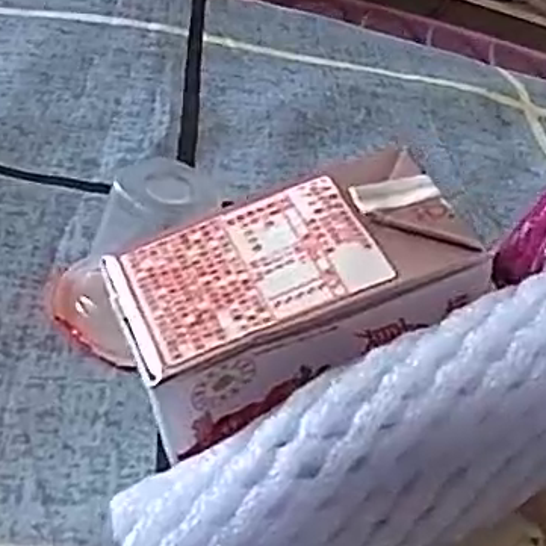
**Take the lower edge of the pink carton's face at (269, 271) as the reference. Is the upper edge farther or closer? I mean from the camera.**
farther

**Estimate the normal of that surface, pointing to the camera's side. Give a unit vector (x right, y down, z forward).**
x=-0.13, y=-0.67, z=-0.73

